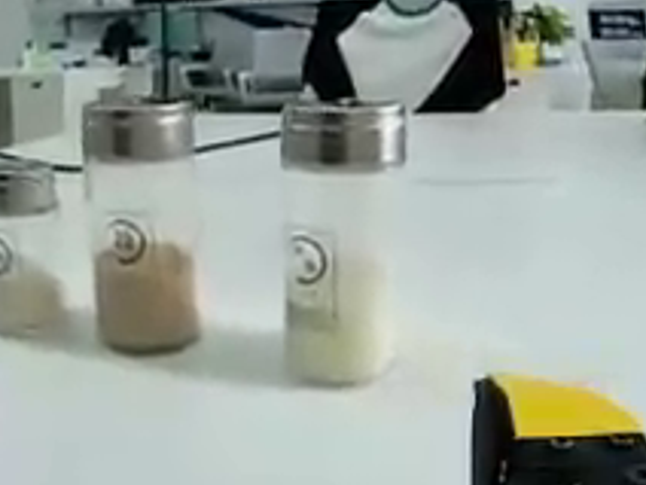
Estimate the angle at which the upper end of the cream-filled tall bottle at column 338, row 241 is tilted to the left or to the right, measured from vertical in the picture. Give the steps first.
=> Ends: upper column 340, row 96; lower column 332, row 385
Result: To the right by 2°
